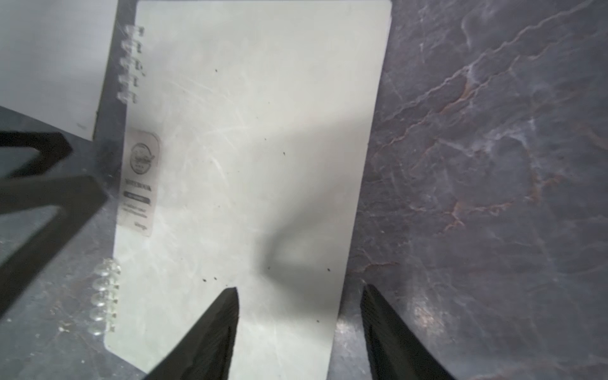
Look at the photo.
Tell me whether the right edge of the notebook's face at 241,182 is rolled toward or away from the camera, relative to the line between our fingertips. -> Toward the camera
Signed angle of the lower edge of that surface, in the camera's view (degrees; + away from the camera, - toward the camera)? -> 1
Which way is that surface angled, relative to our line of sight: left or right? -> Left
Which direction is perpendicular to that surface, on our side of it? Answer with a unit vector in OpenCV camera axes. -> [-0.23, 0.04, -0.97]
